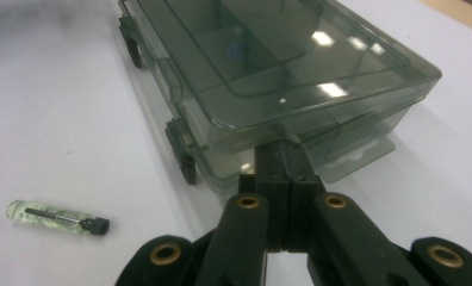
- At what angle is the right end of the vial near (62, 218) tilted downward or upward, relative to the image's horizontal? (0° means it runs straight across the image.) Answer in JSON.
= {"direction": "down", "degrees": 11}
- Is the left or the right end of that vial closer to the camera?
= Right.
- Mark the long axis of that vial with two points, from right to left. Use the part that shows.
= (108, 228) and (7, 208)
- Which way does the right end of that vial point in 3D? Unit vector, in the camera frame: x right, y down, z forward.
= x=0.97, y=0.12, z=-0.23
